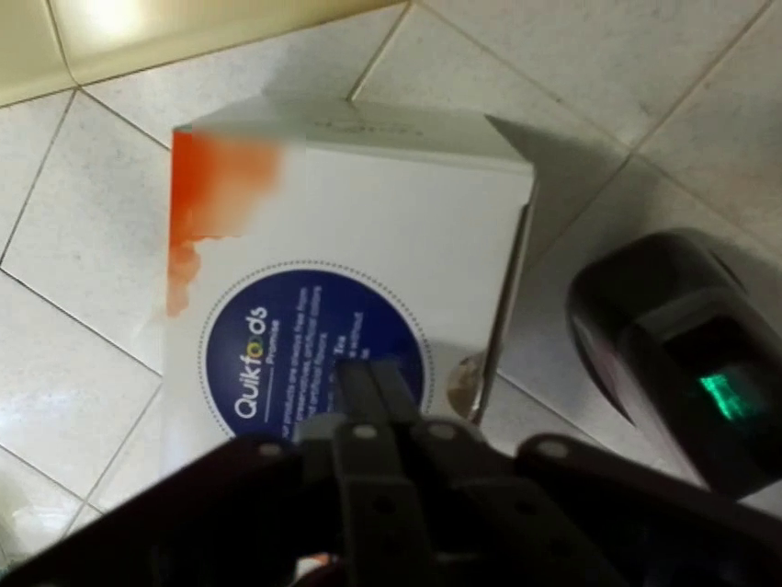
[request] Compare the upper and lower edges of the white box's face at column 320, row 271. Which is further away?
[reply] The lower edge
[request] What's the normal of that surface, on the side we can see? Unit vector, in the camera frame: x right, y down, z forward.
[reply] x=-0.06, y=0.33, z=-0.94
